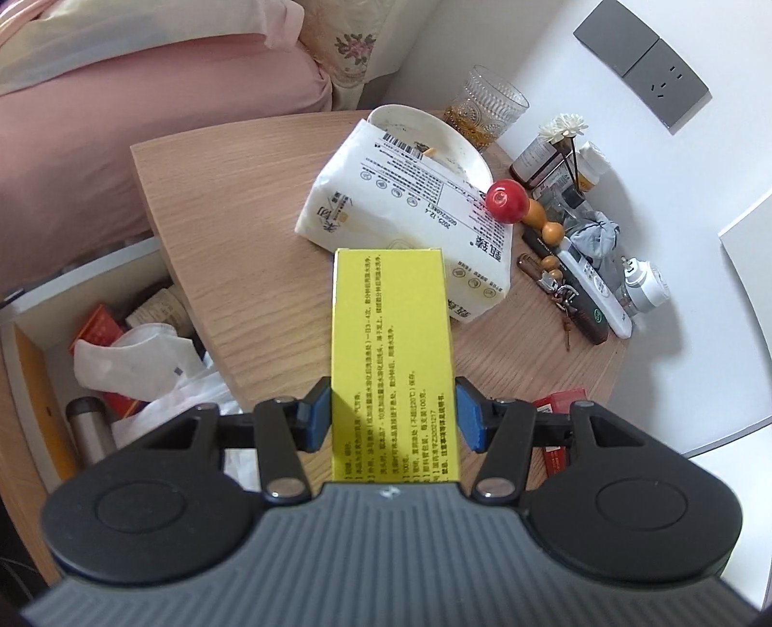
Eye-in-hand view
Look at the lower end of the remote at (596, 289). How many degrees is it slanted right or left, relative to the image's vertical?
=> 38° right
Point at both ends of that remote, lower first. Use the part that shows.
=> (631, 336) and (558, 243)
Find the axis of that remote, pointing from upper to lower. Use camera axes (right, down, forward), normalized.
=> x=0.70, y=0.72, z=-0.02
